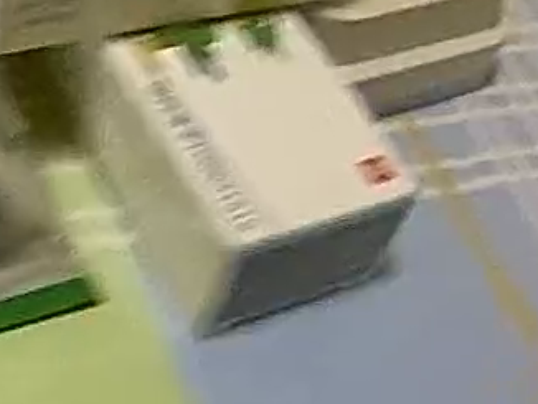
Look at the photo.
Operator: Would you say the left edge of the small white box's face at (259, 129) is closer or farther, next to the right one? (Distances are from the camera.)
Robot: closer
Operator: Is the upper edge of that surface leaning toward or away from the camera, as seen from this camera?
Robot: away
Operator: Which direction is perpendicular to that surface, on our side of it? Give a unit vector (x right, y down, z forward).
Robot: (0.29, -0.59, -0.75)
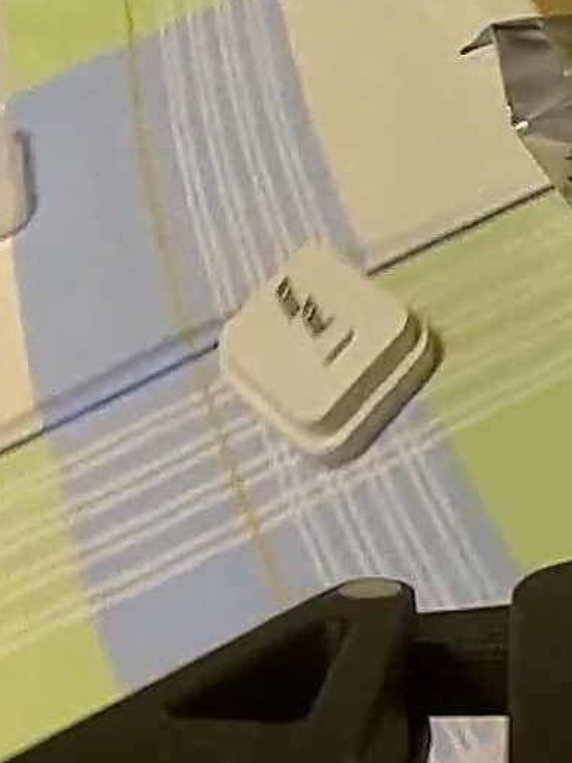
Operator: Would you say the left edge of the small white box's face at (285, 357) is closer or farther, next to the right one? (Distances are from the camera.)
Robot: farther
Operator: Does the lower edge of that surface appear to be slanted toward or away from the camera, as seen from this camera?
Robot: toward
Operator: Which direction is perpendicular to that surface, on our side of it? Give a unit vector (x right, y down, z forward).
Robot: (-0.27, -0.41, -0.87)
